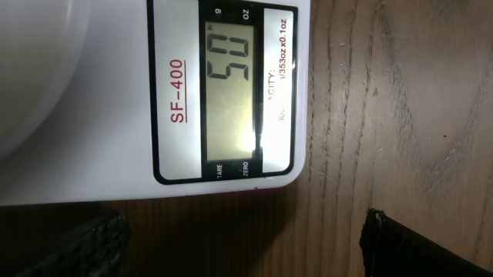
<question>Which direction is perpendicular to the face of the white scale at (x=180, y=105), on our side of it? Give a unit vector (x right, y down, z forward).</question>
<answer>[0.27, 0.12, -0.96]</answer>
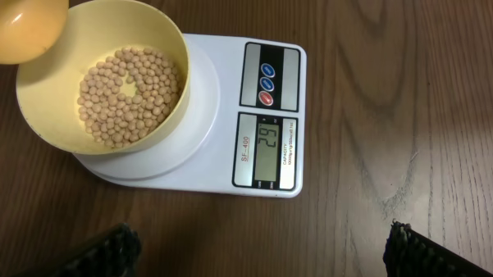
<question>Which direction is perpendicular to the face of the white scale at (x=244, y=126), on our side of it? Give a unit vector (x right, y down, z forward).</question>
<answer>[0.03, -0.26, -0.96]</answer>
